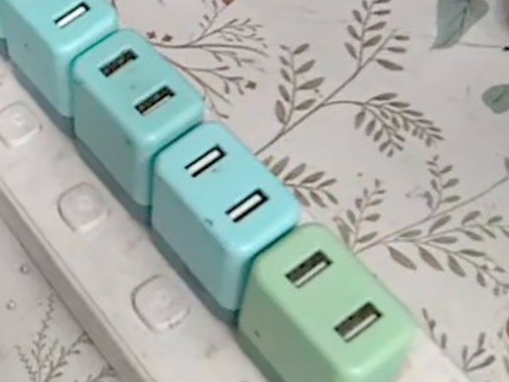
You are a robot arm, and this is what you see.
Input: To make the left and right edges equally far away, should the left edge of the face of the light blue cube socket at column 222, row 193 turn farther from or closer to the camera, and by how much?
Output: Turn it 2 degrees farther from the camera.
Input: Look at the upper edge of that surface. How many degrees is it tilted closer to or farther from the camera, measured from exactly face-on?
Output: 30 degrees farther.
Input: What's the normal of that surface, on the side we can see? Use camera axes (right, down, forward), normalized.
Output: x=0.05, y=-0.51, z=-0.86
